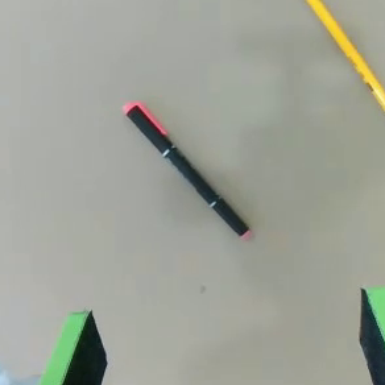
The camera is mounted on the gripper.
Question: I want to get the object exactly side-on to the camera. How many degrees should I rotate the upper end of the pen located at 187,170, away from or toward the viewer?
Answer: turn it toward the viewer by 3°

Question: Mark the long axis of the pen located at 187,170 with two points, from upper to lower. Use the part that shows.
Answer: 127,103 and 248,238

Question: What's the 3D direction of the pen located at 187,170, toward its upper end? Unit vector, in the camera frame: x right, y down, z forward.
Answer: (-0.67, -0.74, 0.01)

